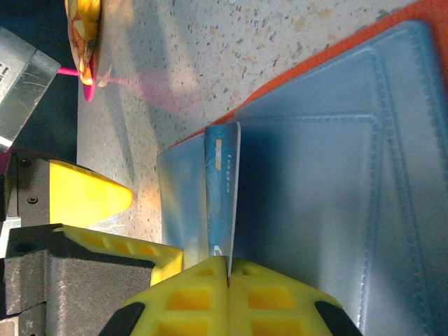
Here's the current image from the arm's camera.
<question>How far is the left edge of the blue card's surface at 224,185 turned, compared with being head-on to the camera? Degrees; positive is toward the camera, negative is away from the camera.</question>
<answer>-48</answer>
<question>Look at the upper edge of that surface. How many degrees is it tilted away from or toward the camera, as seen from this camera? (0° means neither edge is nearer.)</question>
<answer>toward the camera by 4 deg</answer>
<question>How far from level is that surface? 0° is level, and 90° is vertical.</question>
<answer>6 deg</answer>
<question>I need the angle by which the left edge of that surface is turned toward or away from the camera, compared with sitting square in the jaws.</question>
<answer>away from the camera by 47 deg</answer>
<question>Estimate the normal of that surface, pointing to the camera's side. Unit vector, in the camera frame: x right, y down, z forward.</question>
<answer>(-0.75, 0.01, -0.67)</answer>
